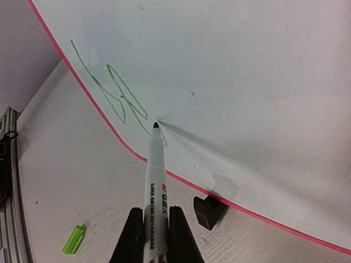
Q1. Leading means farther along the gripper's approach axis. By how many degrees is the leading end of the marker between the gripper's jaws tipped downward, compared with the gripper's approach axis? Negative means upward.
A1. -1

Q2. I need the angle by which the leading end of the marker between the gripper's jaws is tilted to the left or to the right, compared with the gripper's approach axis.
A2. 0 degrees

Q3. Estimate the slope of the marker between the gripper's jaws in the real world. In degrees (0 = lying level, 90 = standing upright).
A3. 18 degrees

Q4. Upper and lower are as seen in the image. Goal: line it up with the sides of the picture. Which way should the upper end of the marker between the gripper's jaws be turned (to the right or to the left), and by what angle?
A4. 0 degrees

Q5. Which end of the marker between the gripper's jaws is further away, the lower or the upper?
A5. Upper

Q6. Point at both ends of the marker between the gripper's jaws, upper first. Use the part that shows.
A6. [156, 122] and [156, 262]

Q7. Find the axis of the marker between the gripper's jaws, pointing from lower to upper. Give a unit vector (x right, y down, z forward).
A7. [-0.06, -0.60, 0.80]

